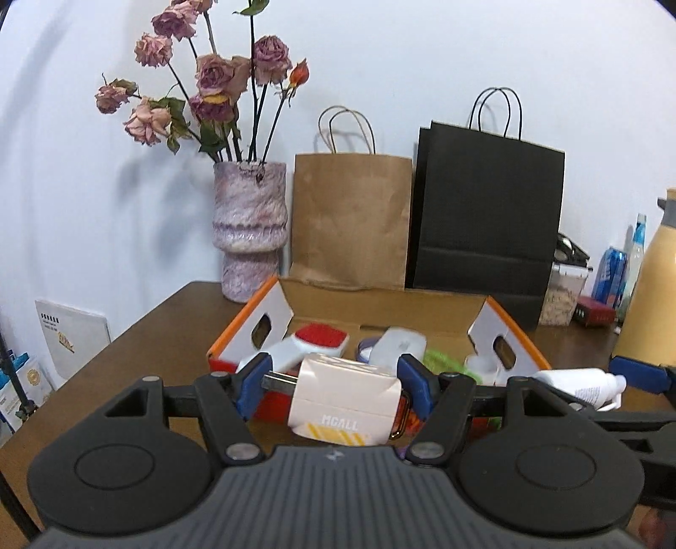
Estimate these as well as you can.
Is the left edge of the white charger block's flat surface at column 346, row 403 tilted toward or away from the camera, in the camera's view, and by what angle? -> 4 degrees away from the camera
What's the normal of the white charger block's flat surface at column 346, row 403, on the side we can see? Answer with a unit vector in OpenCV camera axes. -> x=-0.09, y=-0.30, z=-0.95
